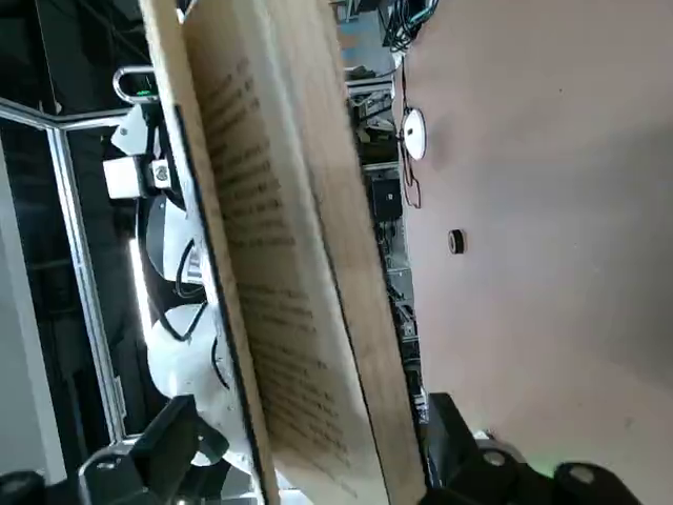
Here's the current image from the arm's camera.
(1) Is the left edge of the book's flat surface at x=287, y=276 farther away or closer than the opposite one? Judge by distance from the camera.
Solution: Farther away.
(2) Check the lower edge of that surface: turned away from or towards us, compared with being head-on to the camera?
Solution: Away.
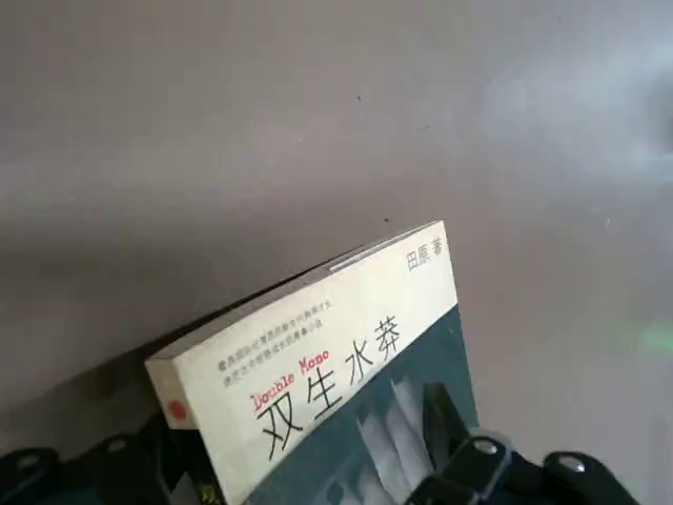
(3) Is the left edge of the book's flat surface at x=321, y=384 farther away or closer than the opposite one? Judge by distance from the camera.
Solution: Closer.
